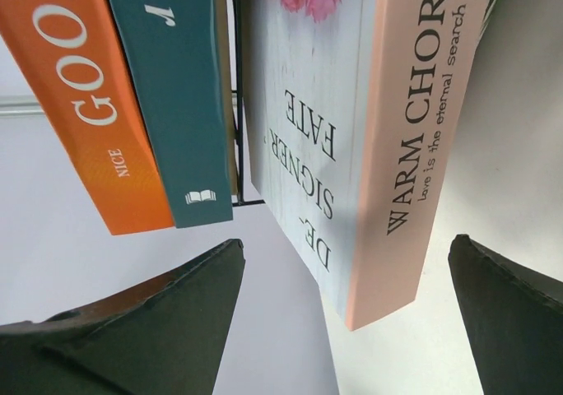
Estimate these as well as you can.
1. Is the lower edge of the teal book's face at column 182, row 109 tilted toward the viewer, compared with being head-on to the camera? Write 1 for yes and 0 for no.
0
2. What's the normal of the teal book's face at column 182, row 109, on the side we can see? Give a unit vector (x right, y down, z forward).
(0.21, 0.75, -0.63)
